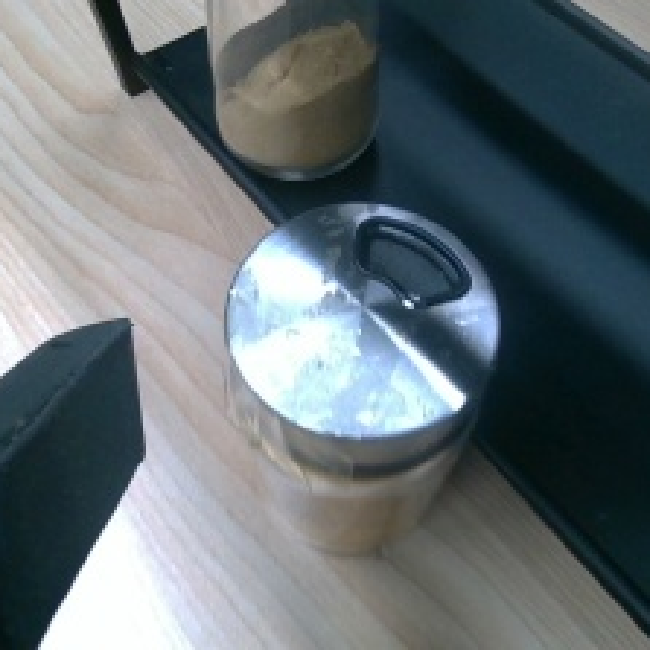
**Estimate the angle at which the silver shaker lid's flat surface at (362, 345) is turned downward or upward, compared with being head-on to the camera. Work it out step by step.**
Normal (right, down, forward): x=-0.03, y=-0.42, z=-0.90
Result: up by 23 degrees

